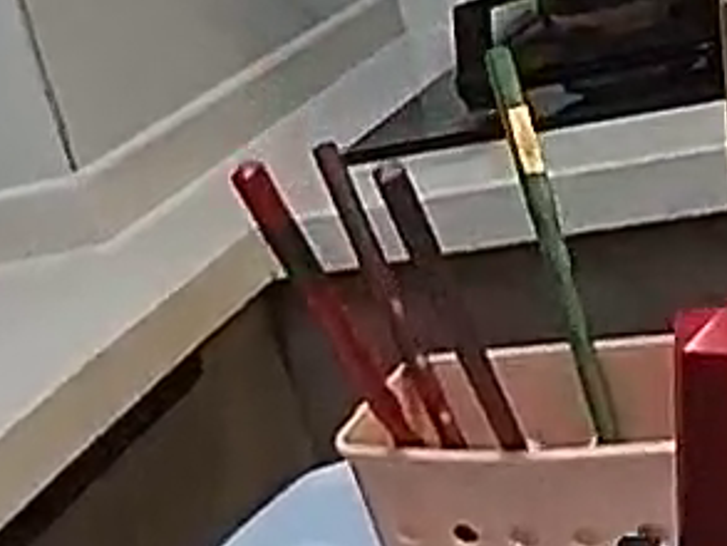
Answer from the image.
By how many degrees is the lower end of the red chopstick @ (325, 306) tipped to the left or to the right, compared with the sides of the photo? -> 30° right
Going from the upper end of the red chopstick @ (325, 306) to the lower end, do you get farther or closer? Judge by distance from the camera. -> farther
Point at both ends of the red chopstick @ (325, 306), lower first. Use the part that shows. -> (410, 448) and (243, 163)
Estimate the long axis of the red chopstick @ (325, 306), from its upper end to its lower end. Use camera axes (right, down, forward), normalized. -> [0.40, 0.71, 0.58]
